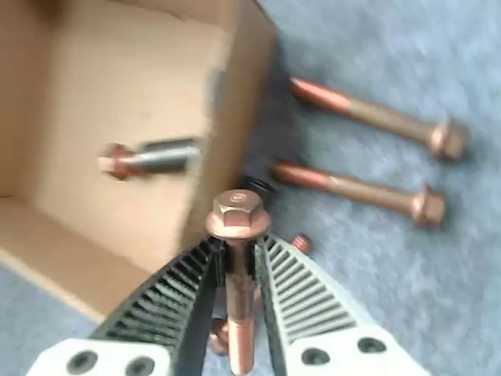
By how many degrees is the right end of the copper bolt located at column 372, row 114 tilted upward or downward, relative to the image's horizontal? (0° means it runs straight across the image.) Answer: 20° down
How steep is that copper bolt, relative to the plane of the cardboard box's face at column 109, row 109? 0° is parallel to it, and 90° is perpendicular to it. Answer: 4°
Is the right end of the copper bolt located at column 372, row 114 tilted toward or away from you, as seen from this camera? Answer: toward
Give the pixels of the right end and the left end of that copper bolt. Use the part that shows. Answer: column 465, row 147 and column 289, row 84
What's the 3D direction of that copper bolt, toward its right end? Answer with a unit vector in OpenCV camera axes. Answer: (0.83, 0.42, -0.37)
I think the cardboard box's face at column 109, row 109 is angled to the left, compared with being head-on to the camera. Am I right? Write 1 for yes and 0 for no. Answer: 1
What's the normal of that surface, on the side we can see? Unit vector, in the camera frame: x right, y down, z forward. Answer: (-0.36, 0.07, -0.93)
